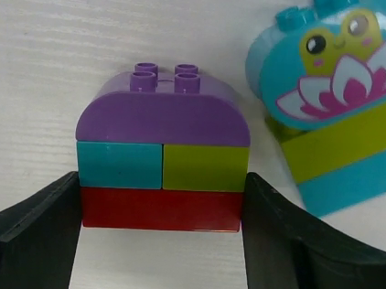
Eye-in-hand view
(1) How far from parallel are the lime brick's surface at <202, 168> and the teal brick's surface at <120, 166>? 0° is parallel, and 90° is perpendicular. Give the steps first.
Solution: Normal (right, down, forward): (0.03, 0.39, -0.92)
Other normal: (0.02, 0.39, -0.92)
Result: 0 degrees
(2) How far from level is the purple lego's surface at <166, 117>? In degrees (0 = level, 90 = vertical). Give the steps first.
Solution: Normal (right, down, forward): (0.03, 0.34, -0.94)
Up: (0.03, 0.36, -0.93)
Result: 1 degree
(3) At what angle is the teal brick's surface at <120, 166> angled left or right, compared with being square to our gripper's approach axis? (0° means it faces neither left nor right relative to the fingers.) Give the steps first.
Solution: Normal (right, down, forward): (0.02, 0.39, -0.92)
Fingers: (-0.03, -0.78, 0.63)
Result: 2 degrees left
